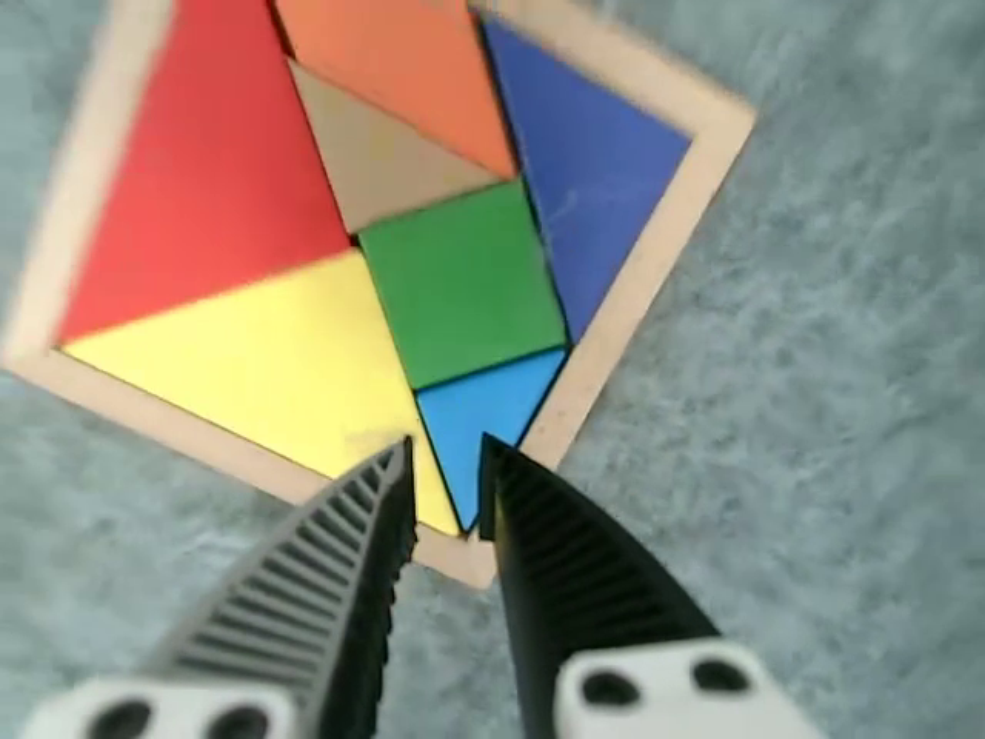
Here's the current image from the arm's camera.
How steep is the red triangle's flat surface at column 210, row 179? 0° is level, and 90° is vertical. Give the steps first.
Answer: Normal (right, down, forward): x=0.00, y=0.29, z=-0.96
Up: x=0.01, y=0.31, z=-0.95
Result: 1 degree
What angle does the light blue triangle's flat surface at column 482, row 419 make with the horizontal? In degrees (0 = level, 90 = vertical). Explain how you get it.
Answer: Normal (right, down, forward): x=0.04, y=0.31, z=-0.95
Up: x=0.01, y=0.31, z=-0.95
Result: 2 degrees
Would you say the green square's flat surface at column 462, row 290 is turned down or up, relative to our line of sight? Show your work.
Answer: Normal (right, down, forward): x=0.02, y=0.27, z=-0.96
Result: Down
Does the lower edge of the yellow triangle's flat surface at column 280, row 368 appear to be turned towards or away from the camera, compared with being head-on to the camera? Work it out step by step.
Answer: Normal (right, down, forward): x=-0.02, y=0.32, z=-0.95
Result: Away
